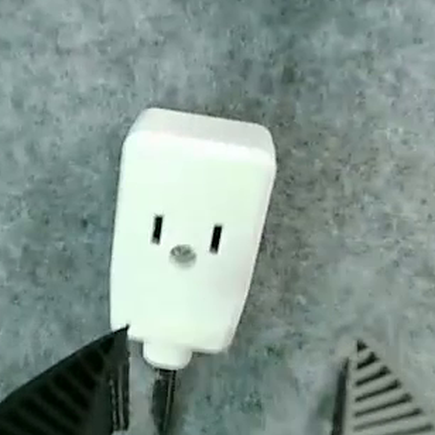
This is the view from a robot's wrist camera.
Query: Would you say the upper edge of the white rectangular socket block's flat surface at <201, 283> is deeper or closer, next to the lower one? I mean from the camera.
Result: closer
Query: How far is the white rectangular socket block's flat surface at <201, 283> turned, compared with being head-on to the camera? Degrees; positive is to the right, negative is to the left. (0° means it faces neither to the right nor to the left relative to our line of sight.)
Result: -9
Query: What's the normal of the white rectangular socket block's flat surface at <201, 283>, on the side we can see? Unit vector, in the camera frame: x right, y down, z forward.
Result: [-0.10, 0.40, -0.91]
